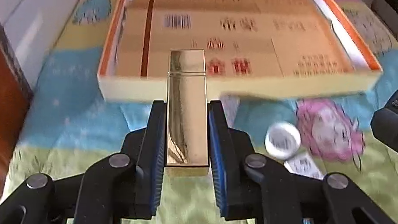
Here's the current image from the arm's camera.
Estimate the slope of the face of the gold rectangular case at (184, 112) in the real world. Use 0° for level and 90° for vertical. 15 deg
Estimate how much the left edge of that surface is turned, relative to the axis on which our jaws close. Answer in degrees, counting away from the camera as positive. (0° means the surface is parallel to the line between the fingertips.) 1
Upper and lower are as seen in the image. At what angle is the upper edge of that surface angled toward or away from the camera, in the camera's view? away by 20 deg
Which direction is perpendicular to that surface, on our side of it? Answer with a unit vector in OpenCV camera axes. x=0.02, y=-0.35, z=-0.94
